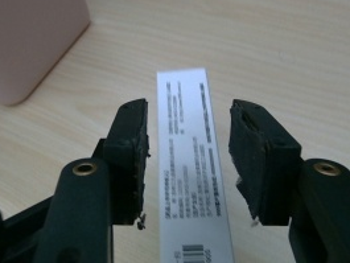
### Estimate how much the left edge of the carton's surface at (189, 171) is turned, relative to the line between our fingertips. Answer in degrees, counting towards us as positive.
-6

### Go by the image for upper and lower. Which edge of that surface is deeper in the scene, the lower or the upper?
the upper edge

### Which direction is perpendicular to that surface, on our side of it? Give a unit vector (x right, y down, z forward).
(-0.07, -0.49, -0.87)

